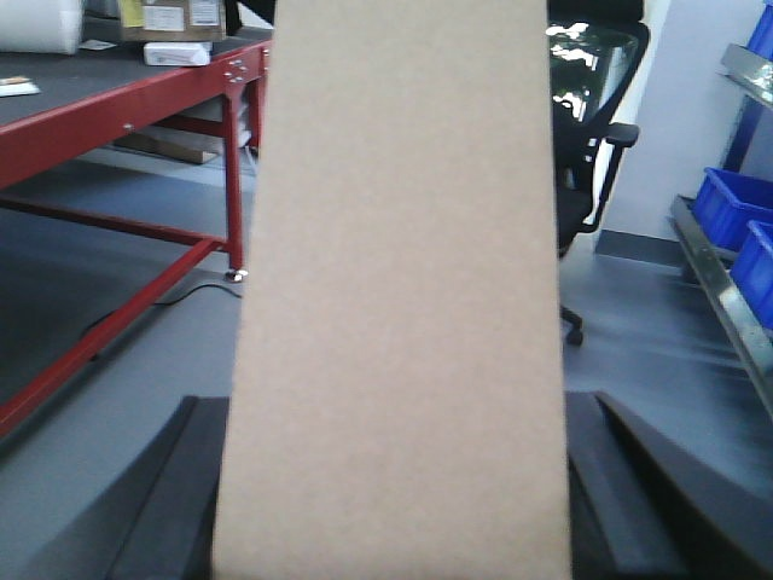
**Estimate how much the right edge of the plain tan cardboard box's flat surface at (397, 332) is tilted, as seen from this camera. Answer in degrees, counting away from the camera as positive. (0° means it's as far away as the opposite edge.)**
2

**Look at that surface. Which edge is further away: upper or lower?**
Upper.

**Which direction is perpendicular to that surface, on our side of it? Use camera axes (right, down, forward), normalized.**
(0.01, -0.21, -0.98)

